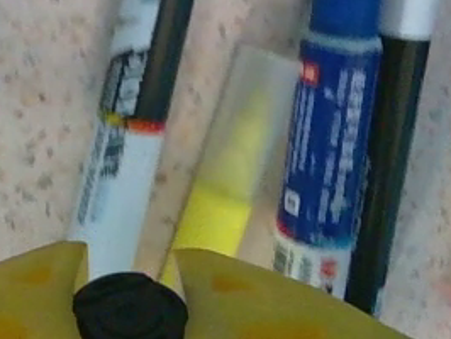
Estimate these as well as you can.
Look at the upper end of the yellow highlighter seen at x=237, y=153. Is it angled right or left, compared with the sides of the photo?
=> Right
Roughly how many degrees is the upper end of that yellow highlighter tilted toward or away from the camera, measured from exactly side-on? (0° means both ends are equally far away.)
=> 14° toward
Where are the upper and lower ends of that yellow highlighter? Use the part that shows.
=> x=276, y=49 and x=197, y=259
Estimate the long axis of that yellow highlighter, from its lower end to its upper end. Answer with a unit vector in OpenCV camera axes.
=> x=0.35, y=-0.90, z=-0.26
